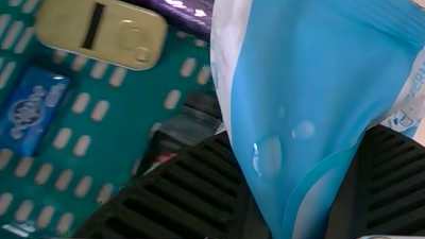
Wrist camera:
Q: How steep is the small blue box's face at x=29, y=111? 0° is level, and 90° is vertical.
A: 4°
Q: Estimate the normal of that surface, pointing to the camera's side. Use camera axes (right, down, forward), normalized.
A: (-0.03, 0.00, -1.00)
